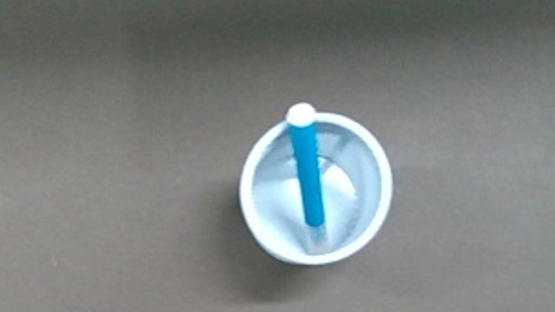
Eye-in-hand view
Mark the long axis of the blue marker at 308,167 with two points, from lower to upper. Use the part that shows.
316,228 and 299,103
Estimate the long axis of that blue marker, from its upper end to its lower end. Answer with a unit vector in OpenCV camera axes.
[0.15, 0.69, 0.71]
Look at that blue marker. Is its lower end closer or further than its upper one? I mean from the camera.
further
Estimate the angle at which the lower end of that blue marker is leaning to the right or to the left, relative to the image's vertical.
right by 8°
